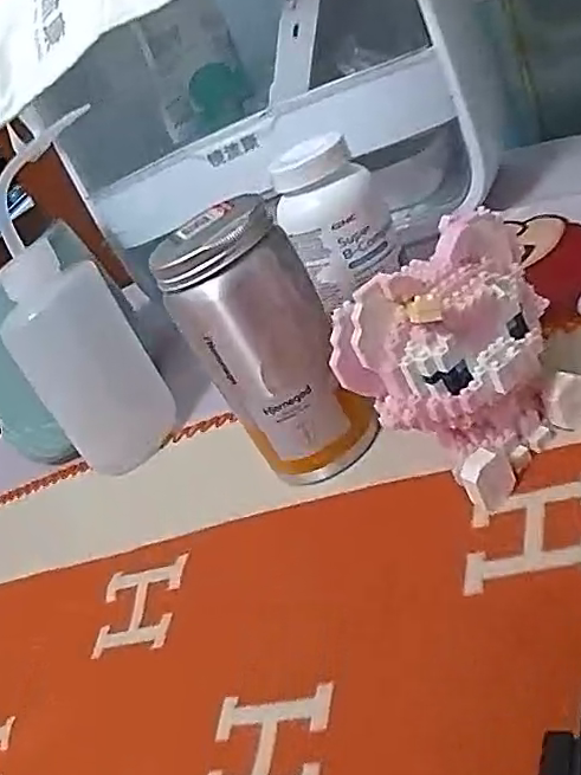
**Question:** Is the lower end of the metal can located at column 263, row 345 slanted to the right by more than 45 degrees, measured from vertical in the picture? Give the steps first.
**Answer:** Ends: lower column 334, row 475; upper column 198, row 214
Result: No

